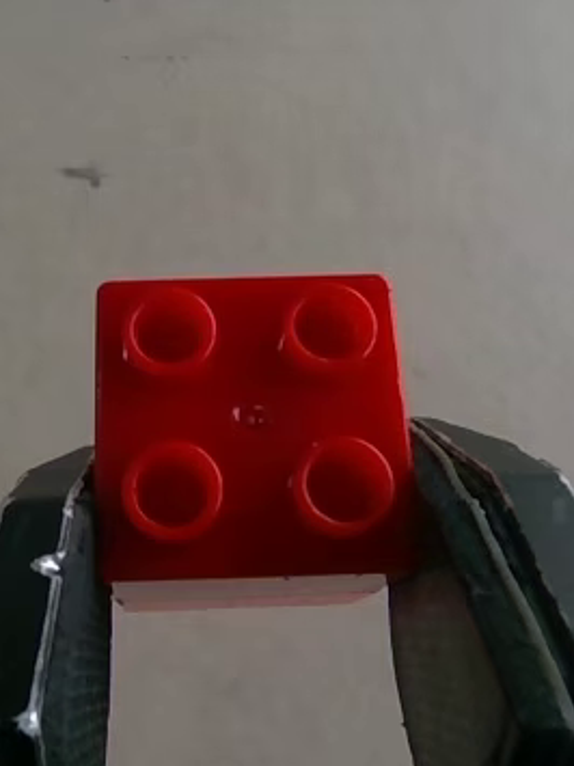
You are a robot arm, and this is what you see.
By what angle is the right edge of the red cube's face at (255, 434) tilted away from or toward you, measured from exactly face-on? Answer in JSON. {"direction": "none", "degrees": 0}
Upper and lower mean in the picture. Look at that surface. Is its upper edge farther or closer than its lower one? farther
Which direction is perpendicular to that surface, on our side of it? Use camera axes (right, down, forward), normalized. [0.04, -0.28, -0.96]
